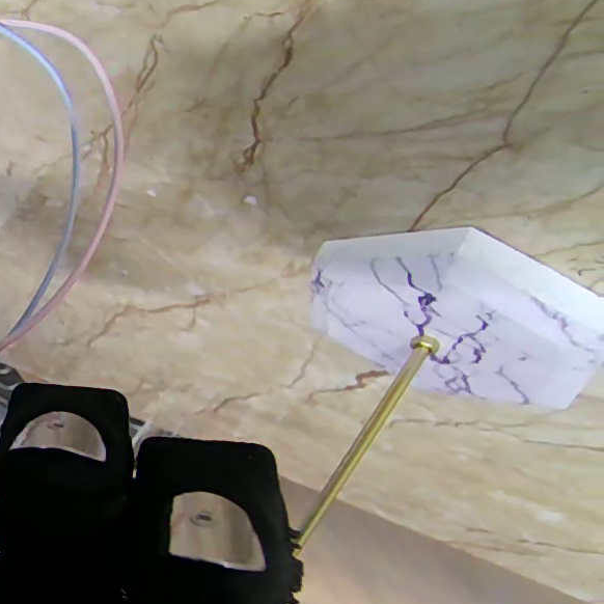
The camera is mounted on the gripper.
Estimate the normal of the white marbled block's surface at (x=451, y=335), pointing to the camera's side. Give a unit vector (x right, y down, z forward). [-0.43, 0.76, -0.49]
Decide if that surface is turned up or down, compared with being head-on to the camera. Down
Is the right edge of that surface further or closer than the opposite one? Closer
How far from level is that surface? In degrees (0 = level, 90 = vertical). 1°
